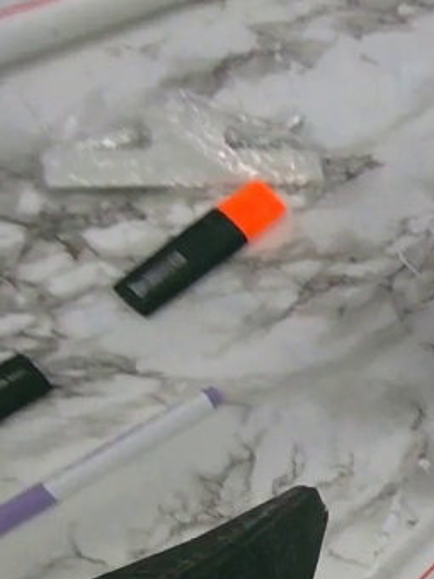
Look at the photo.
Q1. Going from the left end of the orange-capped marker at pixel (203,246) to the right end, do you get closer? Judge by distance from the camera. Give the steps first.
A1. Ends: right (276,193); left (126,302)
Axis, left to right (right, down, forward): x=0.74, y=-0.63, z=0.23
Result: no

